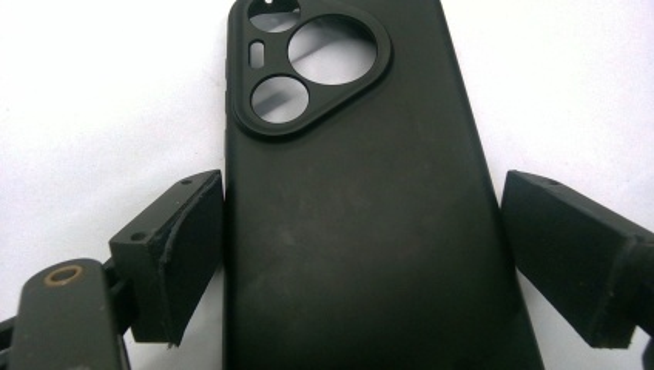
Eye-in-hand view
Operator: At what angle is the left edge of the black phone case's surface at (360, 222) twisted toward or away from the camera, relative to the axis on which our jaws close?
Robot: Away by 2°.
